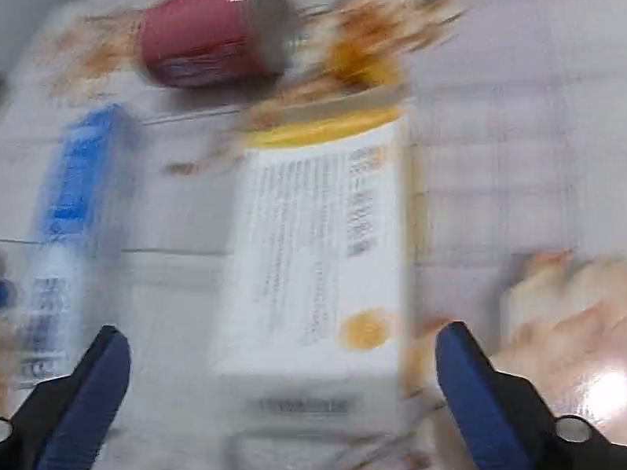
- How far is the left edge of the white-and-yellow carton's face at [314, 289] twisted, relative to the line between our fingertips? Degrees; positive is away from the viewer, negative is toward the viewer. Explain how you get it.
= Normal (right, down, forward): [-0.34, -0.48, -0.81]
Line between the fingertips: [1.00, 0.00, 0.07]
Result: 24
